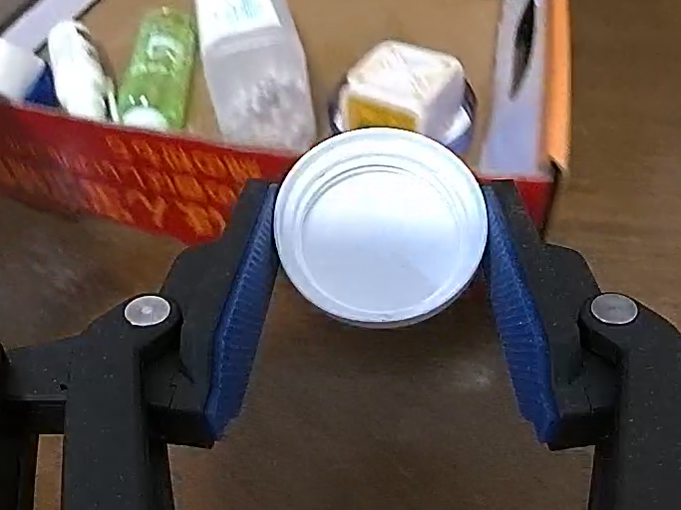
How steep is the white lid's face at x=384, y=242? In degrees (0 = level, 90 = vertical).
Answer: 18 deg.
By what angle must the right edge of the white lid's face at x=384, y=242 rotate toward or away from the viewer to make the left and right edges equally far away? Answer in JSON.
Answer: {"turn": "away", "degrees": 3}
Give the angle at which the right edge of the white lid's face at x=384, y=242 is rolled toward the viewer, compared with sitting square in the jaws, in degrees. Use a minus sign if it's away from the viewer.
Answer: 3
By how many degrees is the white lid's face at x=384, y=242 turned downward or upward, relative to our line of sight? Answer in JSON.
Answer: {"direction": "up", "degrees": 20}
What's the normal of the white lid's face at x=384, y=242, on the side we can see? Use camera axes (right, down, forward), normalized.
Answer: [-0.11, -0.32, -0.94]
